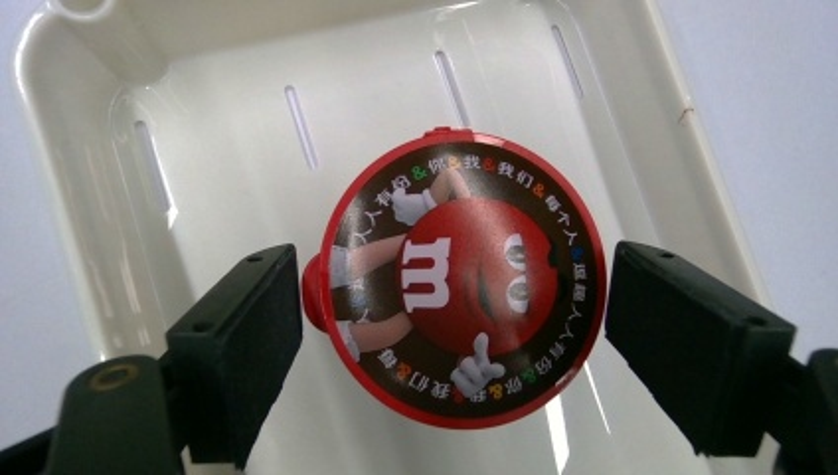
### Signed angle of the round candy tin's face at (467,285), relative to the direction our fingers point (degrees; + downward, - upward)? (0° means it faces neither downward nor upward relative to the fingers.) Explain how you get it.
Normal (right, down, forward): [0.11, -0.10, -0.99]
Fingers: [-0.01, -0.31, 0.95]
Result: -24

